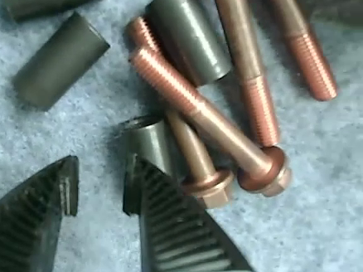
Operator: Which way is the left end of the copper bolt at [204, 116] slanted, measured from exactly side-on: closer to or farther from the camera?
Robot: closer
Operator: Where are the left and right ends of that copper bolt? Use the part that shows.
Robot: [134, 51] and [284, 189]
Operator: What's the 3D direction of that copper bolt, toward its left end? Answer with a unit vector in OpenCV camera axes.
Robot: x=-0.68, y=-0.62, z=-0.38
